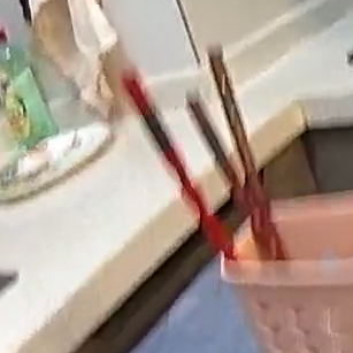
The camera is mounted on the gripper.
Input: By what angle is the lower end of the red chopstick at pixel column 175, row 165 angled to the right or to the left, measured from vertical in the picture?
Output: 29 deg to the right
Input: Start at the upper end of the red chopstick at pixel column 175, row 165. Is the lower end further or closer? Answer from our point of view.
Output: further
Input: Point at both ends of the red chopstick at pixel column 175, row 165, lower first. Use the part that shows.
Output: column 229, row 258 and column 125, row 70
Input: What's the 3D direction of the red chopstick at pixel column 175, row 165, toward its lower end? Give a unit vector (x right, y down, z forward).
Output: [0.49, 0.84, 0.23]
